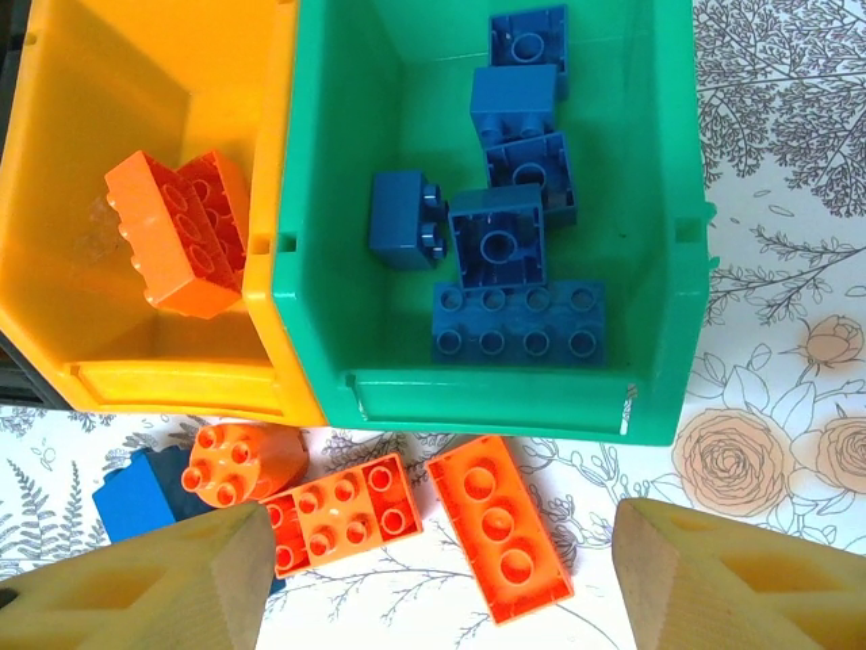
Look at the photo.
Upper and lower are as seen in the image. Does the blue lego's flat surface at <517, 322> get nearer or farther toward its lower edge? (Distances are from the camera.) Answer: Nearer.
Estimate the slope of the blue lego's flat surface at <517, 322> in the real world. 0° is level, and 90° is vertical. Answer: 1 degree.
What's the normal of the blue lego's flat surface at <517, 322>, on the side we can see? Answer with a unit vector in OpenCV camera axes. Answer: (-0.24, -0.15, -0.96)
